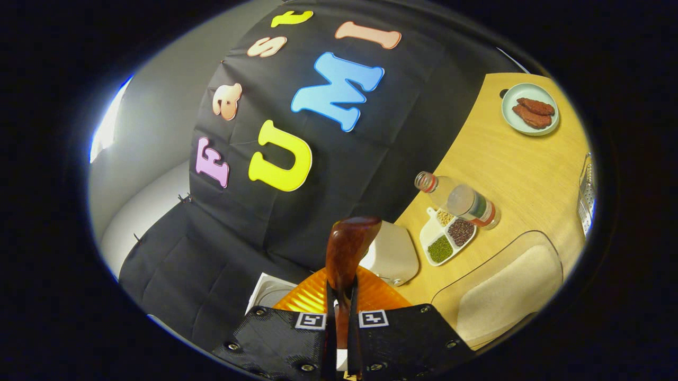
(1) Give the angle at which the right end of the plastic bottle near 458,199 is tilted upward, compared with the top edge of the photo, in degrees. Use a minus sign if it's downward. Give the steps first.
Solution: Ends: right 496,225; left 416,176
Result: -32
